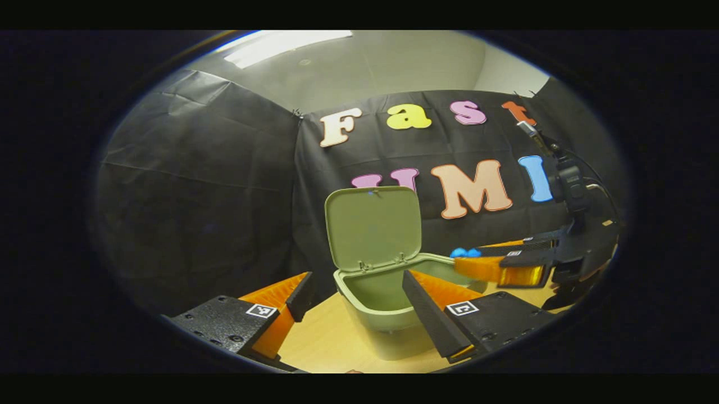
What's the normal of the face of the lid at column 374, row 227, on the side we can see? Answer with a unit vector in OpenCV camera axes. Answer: (0.27, -0.02, -0.96)
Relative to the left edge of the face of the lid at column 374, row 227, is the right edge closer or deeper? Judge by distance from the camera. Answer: deeper
